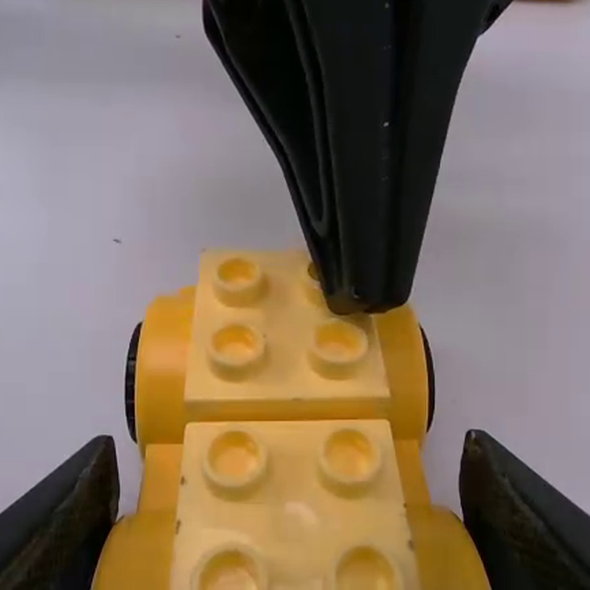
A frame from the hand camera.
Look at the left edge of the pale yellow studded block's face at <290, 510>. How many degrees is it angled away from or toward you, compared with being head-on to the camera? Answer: 1 degree toward
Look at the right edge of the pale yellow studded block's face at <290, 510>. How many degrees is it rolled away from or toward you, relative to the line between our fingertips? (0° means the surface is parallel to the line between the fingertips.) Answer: 2 degrees away
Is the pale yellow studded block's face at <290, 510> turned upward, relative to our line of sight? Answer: yes
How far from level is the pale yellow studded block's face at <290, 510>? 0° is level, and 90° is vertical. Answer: 1 degree
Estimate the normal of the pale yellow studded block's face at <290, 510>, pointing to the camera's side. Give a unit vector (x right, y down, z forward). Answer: [0.02, -0.68, -0.73]
